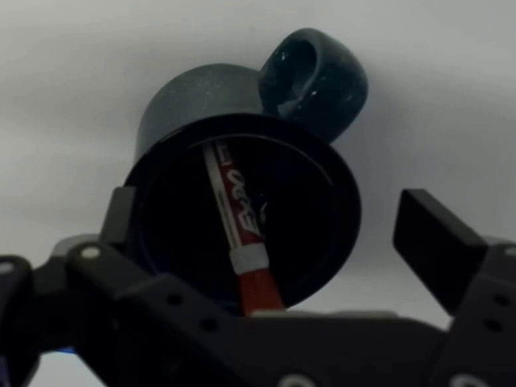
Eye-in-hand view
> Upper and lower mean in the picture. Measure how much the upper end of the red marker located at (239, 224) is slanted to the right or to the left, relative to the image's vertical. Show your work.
Ends: upper (214, 140); lower (265, 313)
Result: To the left by 17 degrees.
